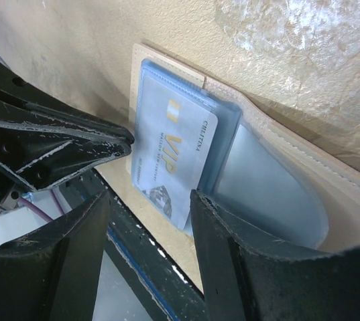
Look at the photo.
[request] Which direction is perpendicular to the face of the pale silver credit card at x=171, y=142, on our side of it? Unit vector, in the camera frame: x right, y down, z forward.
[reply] [-0.72, 0.32, -0.62]
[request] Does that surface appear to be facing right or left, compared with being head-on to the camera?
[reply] Left
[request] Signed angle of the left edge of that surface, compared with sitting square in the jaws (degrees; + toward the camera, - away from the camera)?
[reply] -51
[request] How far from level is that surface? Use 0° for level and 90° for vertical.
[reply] 1 degree
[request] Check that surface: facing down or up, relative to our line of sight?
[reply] Down
